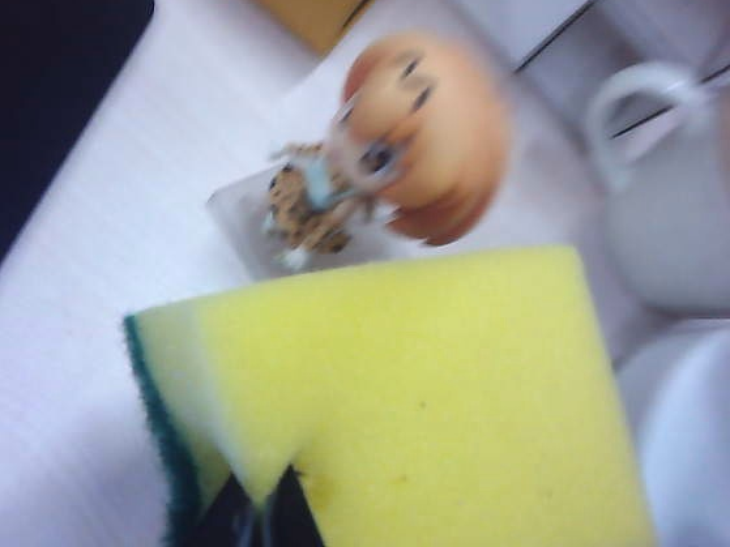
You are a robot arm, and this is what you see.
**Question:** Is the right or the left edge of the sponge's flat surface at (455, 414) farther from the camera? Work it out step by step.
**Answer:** Normal (right, down, forward): [0.51, -0.23, -0.83]
Result: right

